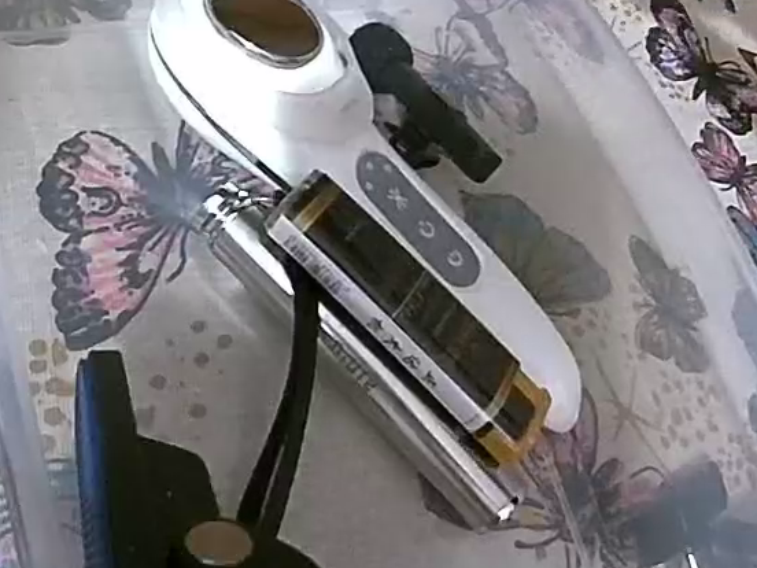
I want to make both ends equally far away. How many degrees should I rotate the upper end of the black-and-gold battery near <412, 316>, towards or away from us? Turn it away from us by 4 degrees
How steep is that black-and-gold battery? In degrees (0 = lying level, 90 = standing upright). 1 degree
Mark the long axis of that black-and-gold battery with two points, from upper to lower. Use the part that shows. <287, 191> and <532, 443>
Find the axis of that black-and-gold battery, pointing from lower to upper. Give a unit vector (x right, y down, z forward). (-0.71, -0.70, 0.00)
